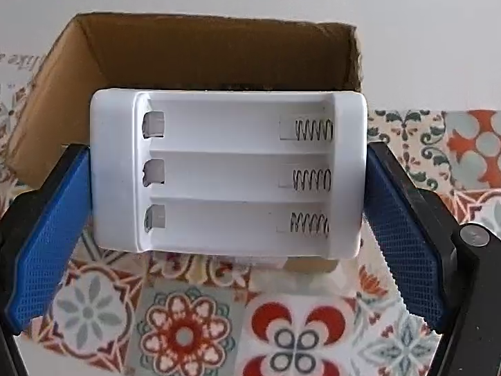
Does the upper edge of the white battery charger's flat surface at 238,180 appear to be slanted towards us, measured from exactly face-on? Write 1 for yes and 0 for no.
1

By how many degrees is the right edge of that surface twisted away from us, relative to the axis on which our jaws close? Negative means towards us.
-6

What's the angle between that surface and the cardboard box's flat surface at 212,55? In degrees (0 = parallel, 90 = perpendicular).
55 deg

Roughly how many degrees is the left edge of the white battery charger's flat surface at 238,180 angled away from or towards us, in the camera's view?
4 deg away

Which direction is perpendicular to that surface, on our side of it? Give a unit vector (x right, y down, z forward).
[-0.05, 0.22, -0.98]

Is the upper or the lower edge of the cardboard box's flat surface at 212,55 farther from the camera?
lower

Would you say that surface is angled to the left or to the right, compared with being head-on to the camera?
left

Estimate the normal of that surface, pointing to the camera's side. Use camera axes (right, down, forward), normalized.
[-0.17, 0.91, -0.39]

